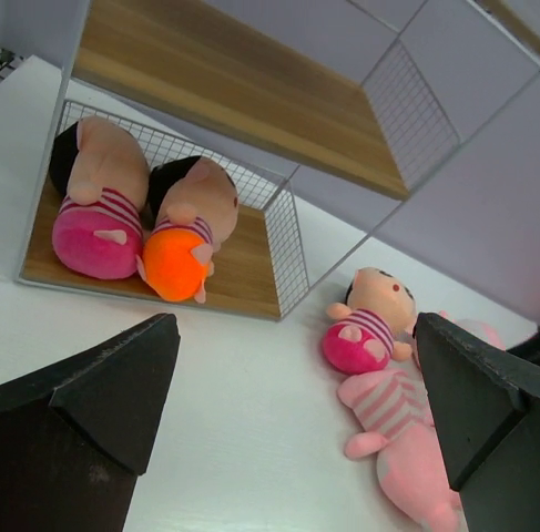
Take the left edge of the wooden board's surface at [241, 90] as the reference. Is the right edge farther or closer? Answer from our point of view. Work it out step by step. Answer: Normal (right, down, forward): [0.47, -0.56, -0.68]
Result: farther
